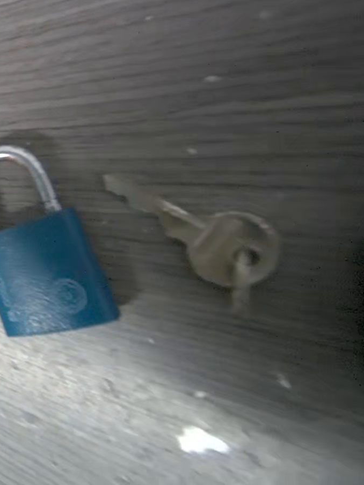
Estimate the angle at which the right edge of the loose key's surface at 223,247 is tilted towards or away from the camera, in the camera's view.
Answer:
Away from the camera by 4 degrees
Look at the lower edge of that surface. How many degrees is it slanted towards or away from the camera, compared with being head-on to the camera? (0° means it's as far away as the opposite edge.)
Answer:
Away from the camera by 5 degrees
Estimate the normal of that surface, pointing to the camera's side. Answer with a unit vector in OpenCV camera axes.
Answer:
[0.00, 0.08, -1.00]
